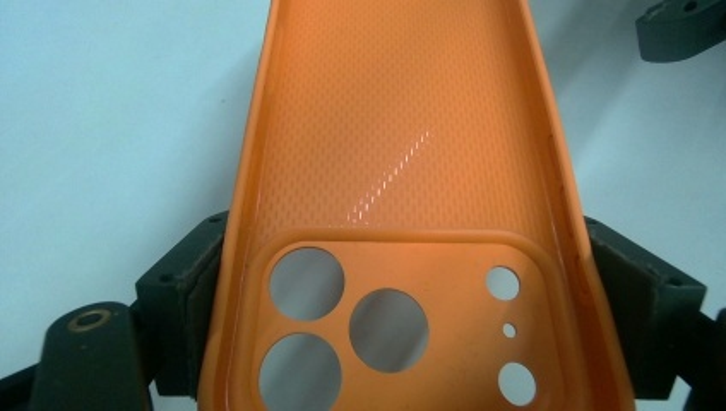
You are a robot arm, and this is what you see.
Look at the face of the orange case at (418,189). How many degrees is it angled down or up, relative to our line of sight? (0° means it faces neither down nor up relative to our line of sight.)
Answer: 25 degrees up
